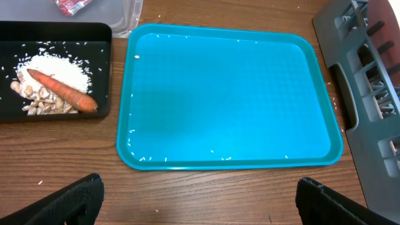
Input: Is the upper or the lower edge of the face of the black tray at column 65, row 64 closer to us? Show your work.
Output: Normal (right, down, forward): x=0.13, y=-0.39, z=-0.91
Result: lower
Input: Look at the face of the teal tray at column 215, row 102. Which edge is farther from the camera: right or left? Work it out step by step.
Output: Normal (right, down, forward): x=0.14, y=-0.38, z=-0.91
Result: right
